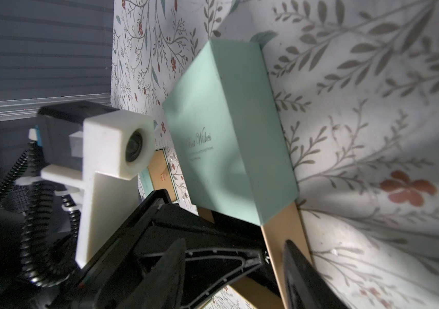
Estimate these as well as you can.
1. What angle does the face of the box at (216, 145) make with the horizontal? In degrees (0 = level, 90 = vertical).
3°.
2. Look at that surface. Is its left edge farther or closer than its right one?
Farther.
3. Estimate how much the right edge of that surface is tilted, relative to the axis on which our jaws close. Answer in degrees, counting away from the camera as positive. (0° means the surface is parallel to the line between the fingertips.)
-46
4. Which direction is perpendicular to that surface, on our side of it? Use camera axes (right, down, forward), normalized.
(-0.77, 0.27, -0.57)
